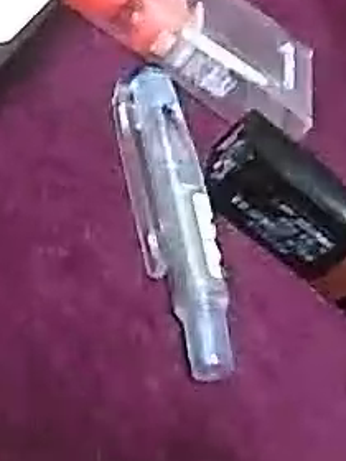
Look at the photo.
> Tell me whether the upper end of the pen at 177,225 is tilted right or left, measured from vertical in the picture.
Left.
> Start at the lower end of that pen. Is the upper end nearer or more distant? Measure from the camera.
More distant.
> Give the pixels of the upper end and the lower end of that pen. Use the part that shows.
130,72 and 215,380
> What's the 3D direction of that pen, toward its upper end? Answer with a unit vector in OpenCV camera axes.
[-0.26, -0.85, 0.46]
